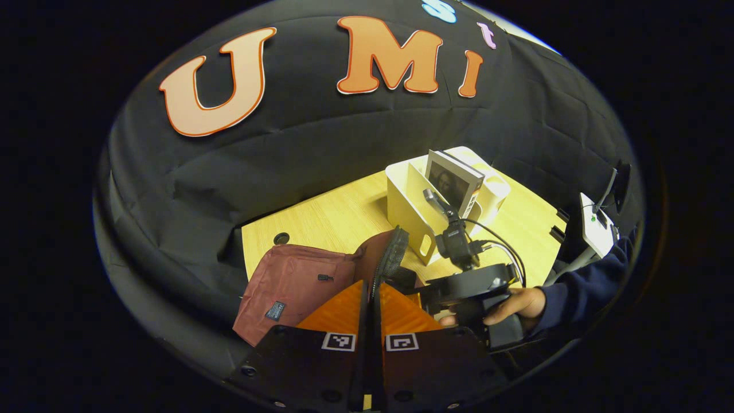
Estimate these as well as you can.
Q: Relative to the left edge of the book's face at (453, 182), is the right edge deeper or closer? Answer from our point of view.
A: Closer
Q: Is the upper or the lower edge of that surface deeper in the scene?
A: The lower edge
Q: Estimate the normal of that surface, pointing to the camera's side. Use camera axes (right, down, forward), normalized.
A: x=-0.90, y=0.31, z=-0.30
